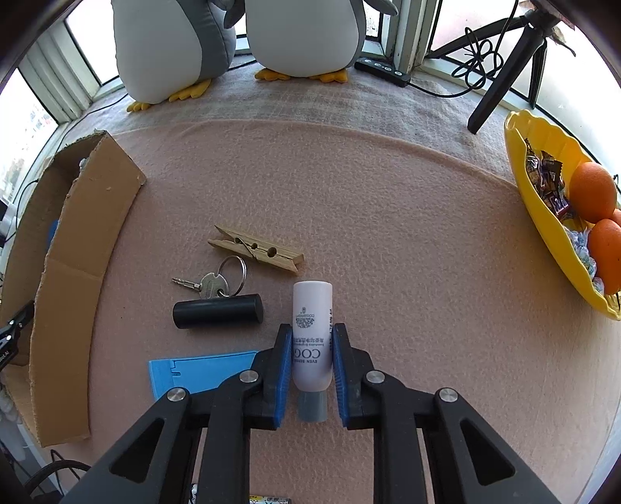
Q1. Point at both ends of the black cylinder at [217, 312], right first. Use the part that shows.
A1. [262, 306] and [172, 316]

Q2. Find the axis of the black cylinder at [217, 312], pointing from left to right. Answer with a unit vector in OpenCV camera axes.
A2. (0.99, -0.14, 0.01)

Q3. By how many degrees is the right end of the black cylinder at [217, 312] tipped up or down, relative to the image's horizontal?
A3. 6 degrees up

